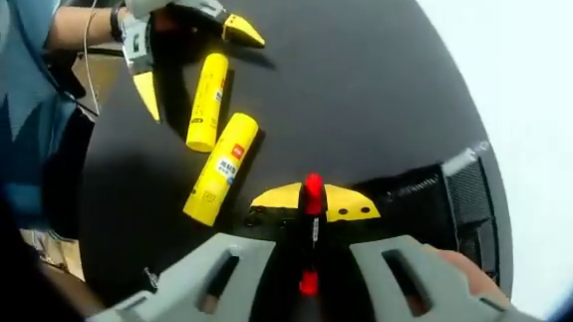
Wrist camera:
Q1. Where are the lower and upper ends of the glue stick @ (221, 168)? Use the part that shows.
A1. (196, 220) and (249, 116)

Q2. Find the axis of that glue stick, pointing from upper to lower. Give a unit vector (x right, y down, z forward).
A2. (-0.35, 0.88, -0.34)

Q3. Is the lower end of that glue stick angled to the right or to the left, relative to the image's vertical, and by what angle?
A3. left by 27°

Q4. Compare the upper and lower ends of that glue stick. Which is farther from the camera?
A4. upper

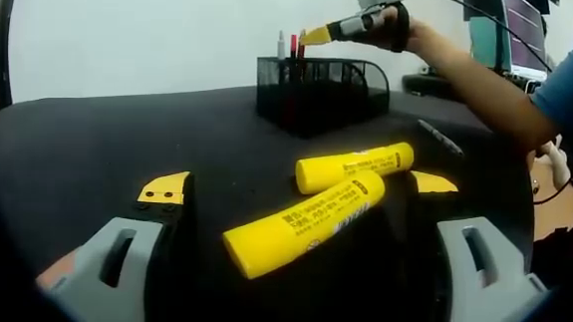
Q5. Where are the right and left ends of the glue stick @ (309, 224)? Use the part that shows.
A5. (380, 177) and (231, 258)

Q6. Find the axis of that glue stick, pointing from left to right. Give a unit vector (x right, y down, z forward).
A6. (0.82, -0.29, 0.49)

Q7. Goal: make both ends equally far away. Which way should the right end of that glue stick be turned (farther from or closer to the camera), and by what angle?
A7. turn it closer to the camera by 32°

